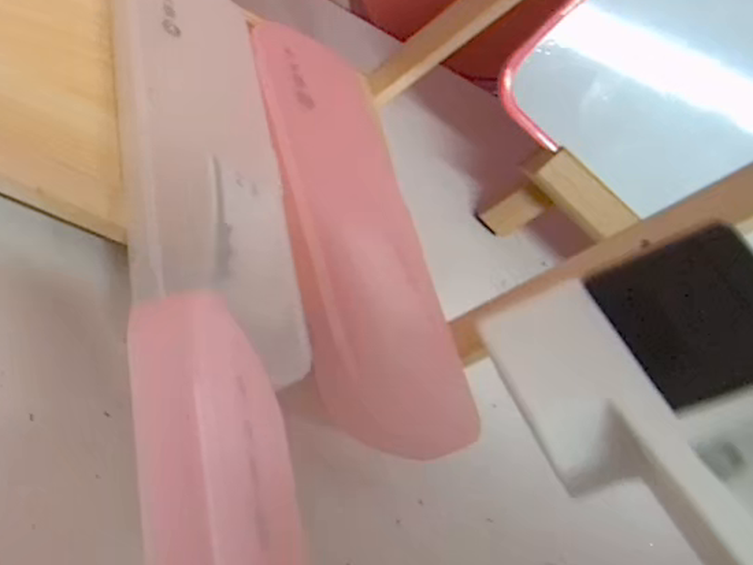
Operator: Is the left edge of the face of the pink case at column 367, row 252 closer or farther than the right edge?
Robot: Closer
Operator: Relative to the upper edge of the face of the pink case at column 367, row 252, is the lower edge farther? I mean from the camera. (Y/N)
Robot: N
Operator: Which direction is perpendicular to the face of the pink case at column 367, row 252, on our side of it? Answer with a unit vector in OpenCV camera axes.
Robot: x=0.72, y=-0.47, z=-0.51
